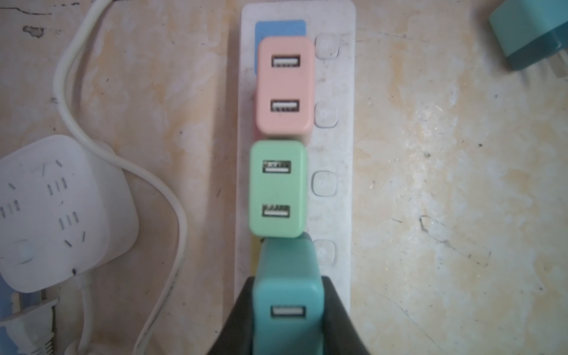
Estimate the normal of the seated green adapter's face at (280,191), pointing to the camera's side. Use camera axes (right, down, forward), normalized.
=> (-0.09, 0.03, -1.00)
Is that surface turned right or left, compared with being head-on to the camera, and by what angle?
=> 6° left.
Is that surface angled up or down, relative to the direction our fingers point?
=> Up.
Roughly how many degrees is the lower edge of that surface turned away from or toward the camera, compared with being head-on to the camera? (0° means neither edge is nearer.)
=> 5° away.
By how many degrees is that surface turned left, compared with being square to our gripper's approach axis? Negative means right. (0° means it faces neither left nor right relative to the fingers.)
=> 5
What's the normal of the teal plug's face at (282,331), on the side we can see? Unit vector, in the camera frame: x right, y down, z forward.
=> (-0.03, 0.15, -0.99)
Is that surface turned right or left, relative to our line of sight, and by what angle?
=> 2° left.
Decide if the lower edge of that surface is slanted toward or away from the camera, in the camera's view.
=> Away.
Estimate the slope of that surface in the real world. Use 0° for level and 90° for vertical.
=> 9°.
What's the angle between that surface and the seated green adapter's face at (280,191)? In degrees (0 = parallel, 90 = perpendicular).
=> 8°.
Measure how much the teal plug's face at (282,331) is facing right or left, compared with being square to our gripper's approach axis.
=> 1° left.
